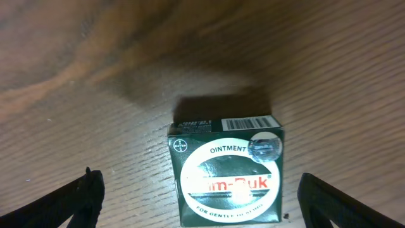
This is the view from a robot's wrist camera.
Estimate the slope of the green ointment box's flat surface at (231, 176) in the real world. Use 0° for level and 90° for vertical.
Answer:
2°
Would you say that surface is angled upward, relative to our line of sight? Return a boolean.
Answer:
false
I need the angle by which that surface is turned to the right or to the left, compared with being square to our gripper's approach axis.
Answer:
to the left by 3°
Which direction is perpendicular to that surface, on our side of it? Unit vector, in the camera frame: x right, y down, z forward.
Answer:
[-0.05, 0.26, -0.97]
